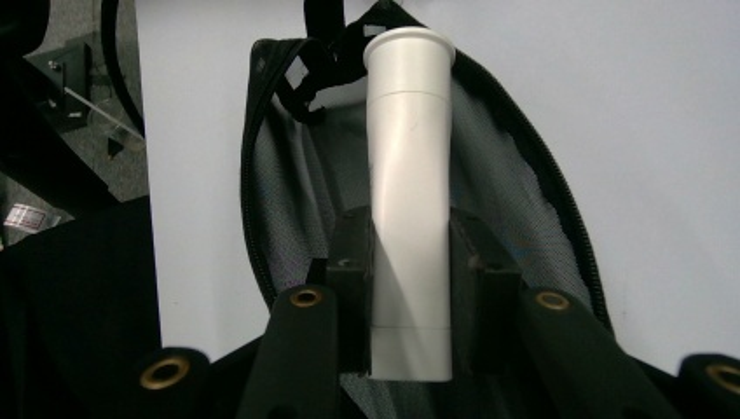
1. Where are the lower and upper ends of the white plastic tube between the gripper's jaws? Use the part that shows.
[414, 381] and [405, 27]
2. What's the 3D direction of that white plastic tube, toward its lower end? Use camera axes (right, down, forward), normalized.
[-0.01, 0.95, -0.30]
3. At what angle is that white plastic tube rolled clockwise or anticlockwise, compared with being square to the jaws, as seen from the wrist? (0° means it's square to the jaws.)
0 degrees
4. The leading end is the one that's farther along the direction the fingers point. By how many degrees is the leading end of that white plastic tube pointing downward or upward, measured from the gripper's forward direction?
Upward by 55 degrees
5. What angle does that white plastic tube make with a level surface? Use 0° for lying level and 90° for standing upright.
3 degrees
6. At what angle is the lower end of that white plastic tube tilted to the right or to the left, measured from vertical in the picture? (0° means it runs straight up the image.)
To the right by 1 degree
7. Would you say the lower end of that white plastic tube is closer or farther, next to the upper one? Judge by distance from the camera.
Closer
